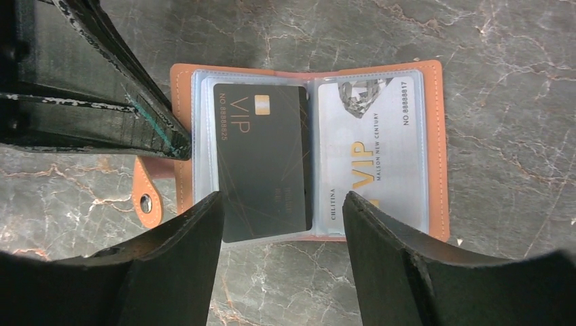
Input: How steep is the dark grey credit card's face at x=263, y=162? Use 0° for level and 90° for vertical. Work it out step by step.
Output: Normal (right, down, forward): [0.36, -0.01, -0.93]
Up: [-0.20, -0.03, -0.98]
Result: 33 deg
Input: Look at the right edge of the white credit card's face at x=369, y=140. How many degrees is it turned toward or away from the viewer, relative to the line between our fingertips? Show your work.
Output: Normal (right, down, forward): [-0.17, -0.01, -0.98]
Line between the fingertips: [1.00, 0.00, 0.00]
Result: 10 deg toward
